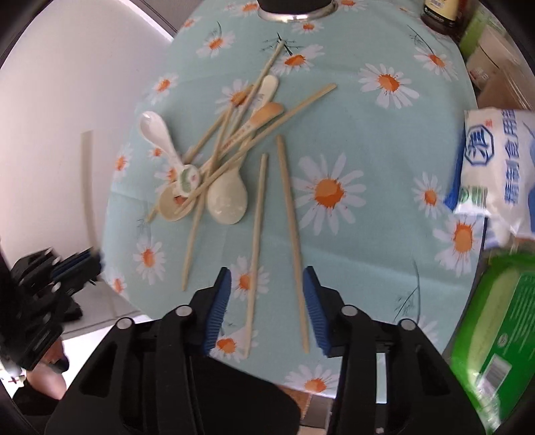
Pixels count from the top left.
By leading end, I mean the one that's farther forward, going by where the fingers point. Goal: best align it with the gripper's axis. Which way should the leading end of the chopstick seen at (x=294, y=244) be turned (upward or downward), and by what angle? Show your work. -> Ends: upper (x=278, y=135); lower (x=305, y=353)
Axis, lower to upper (right, down, forward): [-0.13, -0.99, 0.09]
Fingers: [-0.01, -0.23, 0.97]
Result: turn it 71° down
